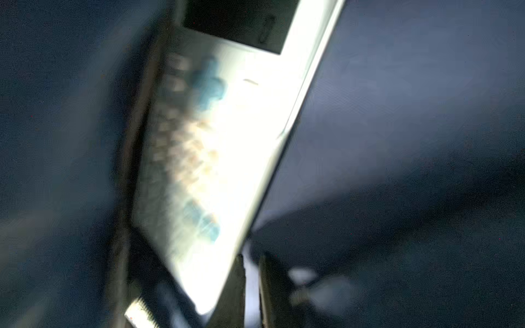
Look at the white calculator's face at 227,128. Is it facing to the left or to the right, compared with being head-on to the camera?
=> Left
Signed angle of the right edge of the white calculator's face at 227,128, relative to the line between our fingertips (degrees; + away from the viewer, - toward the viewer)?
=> -29
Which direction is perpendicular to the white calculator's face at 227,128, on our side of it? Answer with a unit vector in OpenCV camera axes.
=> x=-0.44, y=0.13, z=-0.89
